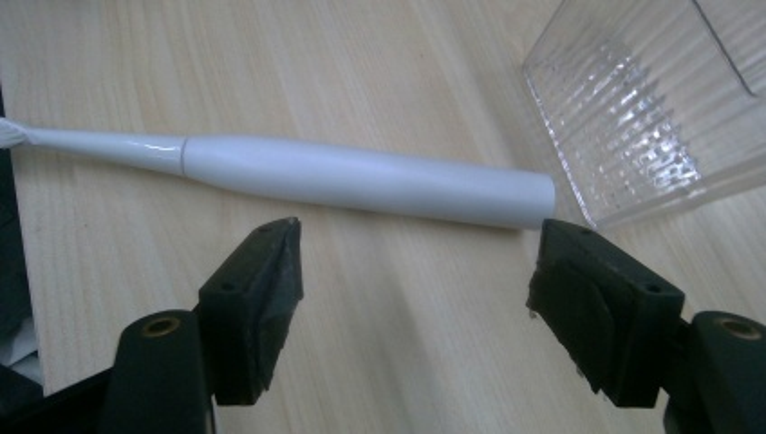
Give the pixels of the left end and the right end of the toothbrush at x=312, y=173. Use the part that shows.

x=0, y=131 and x=554, y=206

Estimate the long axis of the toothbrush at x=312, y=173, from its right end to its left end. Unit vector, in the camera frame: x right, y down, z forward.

[-0.99, -0.12, -0.11]

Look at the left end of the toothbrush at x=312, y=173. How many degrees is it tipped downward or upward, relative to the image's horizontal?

8° up

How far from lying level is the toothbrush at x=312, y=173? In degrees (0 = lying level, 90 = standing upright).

2°

